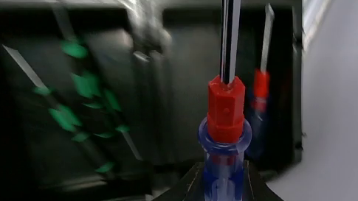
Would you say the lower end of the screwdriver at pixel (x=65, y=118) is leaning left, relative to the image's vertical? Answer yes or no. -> No.
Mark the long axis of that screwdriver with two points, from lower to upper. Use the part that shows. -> (x=114, y=180) and (x=7, y=43)
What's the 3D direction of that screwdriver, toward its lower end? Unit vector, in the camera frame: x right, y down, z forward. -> [0.52, 0.85, 0.10]
